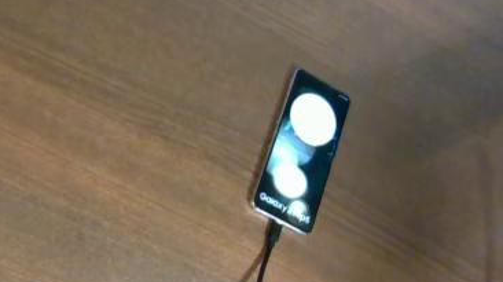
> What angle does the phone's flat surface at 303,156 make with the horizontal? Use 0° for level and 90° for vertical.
1°
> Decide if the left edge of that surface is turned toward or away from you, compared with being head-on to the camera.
toward
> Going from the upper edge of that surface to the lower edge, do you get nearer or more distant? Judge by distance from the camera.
nearer
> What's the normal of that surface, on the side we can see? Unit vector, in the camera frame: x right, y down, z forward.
[0.56, -0.24, -0.79]
